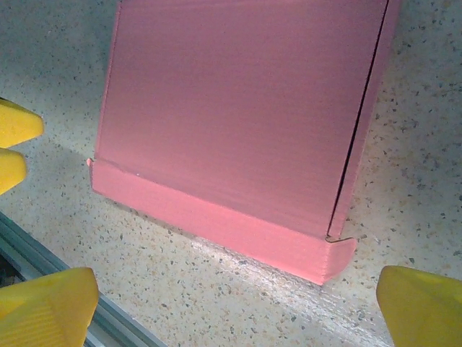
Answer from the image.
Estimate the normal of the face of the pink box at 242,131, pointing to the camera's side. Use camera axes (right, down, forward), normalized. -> [-0.47, -0.03, -0.88]
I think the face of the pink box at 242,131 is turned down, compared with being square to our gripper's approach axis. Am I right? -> no
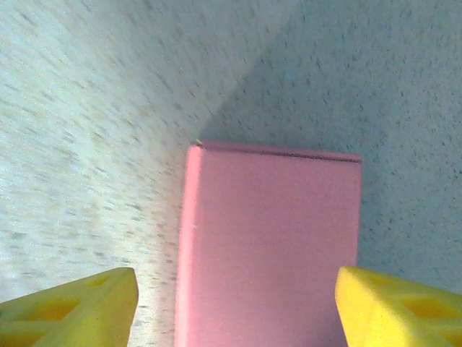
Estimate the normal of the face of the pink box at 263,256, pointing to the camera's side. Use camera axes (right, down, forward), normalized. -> [0.30, 0.03, -0.95]
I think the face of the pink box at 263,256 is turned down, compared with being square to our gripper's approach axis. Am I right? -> no
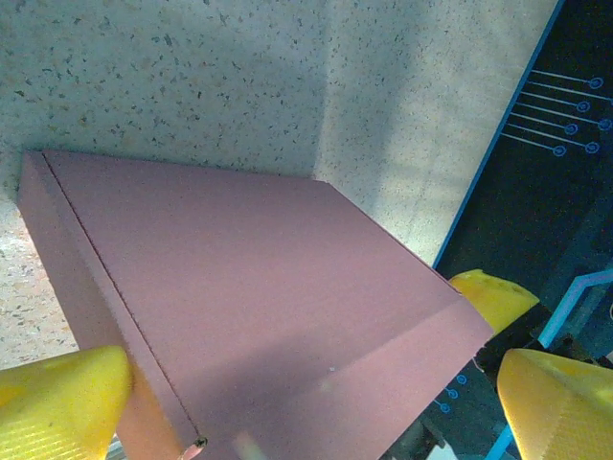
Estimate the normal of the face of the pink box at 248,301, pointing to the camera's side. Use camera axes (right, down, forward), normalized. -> [0.44, -0.79, -0.43]
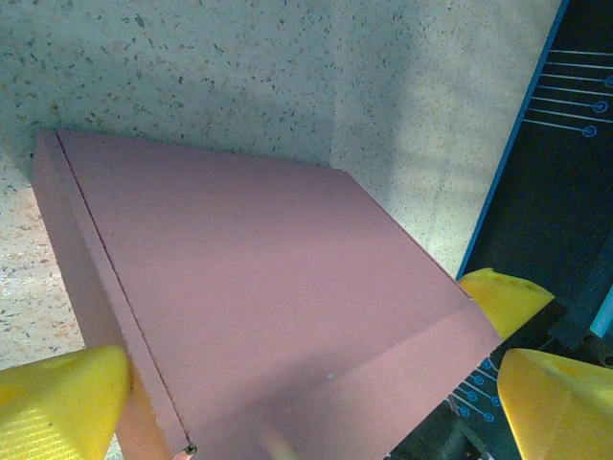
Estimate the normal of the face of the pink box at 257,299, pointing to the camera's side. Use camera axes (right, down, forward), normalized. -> [0.49, -0.71, -0.51]
